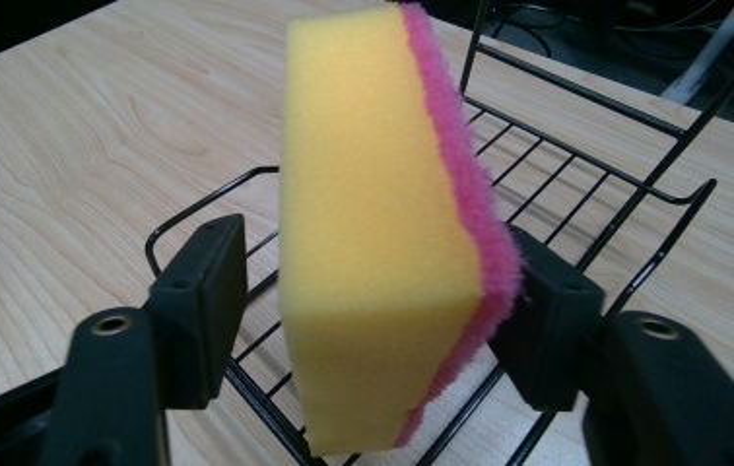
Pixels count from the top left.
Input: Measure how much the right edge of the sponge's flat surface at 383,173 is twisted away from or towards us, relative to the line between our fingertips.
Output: 6° towards us
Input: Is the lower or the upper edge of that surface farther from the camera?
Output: the upper edge
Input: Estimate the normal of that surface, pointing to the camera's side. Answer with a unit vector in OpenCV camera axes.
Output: (-0.01, -0.58, -0.81)
